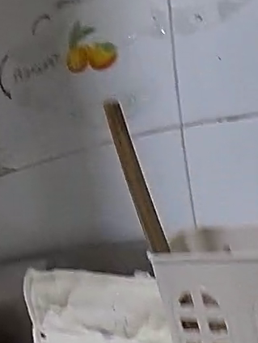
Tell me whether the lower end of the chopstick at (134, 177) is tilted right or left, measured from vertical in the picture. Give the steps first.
Ends: lower (161, 254); upper (110, 100)
Result: Right

